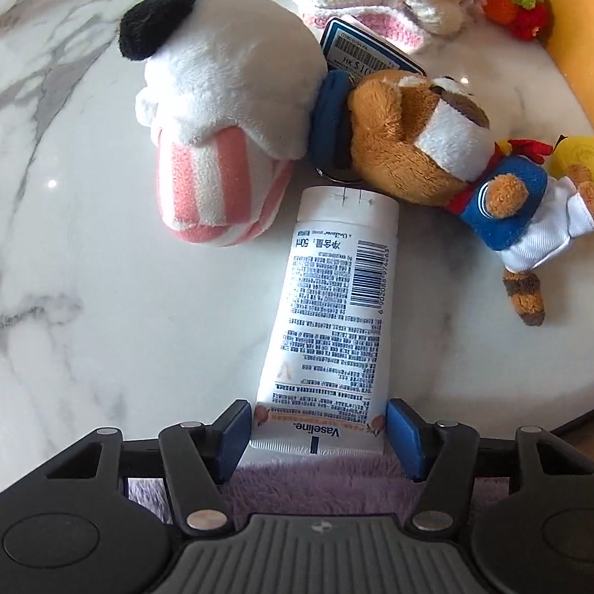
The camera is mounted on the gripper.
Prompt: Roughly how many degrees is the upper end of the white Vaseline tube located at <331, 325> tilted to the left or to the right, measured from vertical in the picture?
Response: To the right by 9 degrees

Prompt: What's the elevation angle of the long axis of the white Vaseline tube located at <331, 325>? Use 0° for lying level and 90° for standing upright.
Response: 5 degrees

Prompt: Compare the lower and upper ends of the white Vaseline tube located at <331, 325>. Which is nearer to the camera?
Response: The lower end

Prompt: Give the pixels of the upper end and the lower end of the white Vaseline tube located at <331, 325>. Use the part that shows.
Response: <352, 188> and <309, 461>

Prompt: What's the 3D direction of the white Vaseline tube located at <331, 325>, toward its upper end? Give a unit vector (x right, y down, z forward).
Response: [0.17, -0.95, 0.26]

